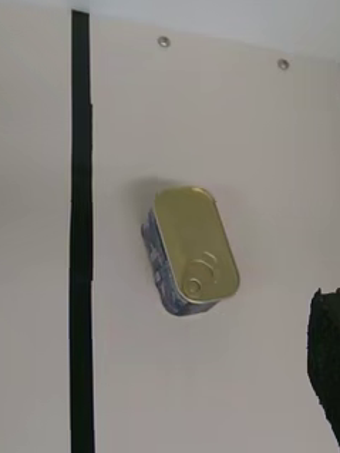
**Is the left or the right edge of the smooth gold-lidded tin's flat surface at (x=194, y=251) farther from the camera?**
The right edge.

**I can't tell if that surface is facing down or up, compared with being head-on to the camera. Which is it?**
Up.

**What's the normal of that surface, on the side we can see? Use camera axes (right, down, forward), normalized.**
x=0.24, y=-0.41, z=-0.88

